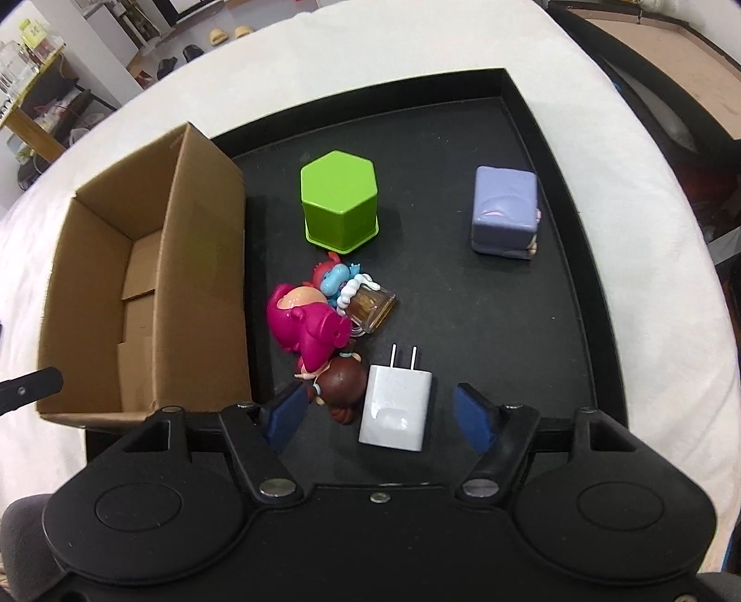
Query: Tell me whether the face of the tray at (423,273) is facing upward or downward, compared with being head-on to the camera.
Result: Up.
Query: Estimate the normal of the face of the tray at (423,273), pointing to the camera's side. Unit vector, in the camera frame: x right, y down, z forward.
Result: x=-0.22, y=-0.30, z=-0.93
